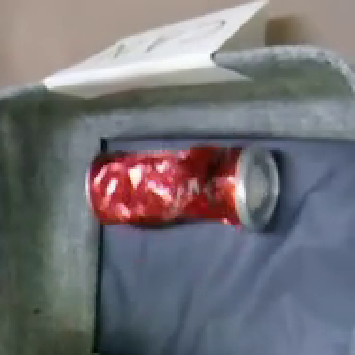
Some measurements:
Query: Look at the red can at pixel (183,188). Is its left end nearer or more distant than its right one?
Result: more distant
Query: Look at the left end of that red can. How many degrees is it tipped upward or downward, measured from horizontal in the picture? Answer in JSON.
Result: {"direction": "down", "degrees": 3}
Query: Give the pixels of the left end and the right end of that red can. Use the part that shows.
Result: (87,193) and (279,184)
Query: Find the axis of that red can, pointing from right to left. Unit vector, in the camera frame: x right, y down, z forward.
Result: [-0.82, 0.07, 0.56]
